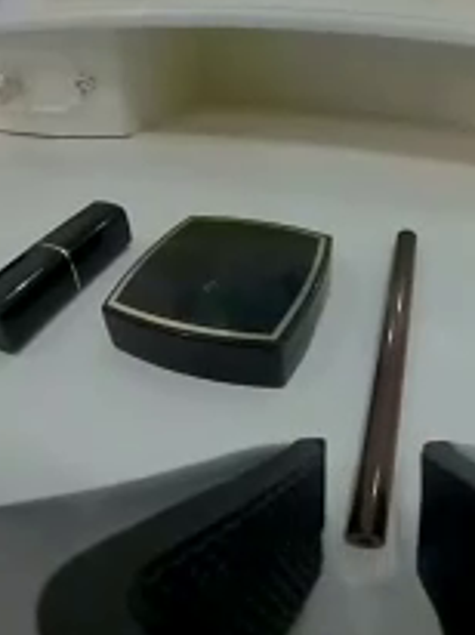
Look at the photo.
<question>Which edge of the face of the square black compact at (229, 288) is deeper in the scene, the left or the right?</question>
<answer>the left edge</answer>
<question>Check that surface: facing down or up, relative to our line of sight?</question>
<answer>up</answer>
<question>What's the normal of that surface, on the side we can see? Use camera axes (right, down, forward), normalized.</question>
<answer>x=-0.12, y=-0.72, z=-0.68</answer>
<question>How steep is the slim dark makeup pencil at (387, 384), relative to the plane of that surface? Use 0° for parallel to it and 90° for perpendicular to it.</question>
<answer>1°</answer>
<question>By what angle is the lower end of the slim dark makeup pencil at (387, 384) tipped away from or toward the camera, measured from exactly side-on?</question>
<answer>toward the camera by 43°</answer>
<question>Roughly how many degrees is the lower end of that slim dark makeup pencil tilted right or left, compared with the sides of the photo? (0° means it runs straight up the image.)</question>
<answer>left by 8°</answer>
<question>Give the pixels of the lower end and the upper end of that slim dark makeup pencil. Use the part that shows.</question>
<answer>(364, 547) and (408, 232)</answer>
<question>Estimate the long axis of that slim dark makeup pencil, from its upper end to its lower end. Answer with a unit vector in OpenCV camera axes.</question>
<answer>x=-0.35, y=0.68, z=-0.64</answer>
